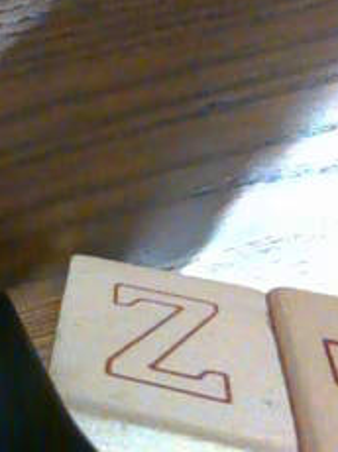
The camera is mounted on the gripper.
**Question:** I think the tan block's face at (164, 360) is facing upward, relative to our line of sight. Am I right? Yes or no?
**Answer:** Yes.

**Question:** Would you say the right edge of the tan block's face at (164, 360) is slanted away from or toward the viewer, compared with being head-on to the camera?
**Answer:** Away from the viewer.

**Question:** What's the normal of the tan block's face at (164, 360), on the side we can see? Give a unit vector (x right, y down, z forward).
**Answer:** x=0.21, y=-0.78, z=-0.59

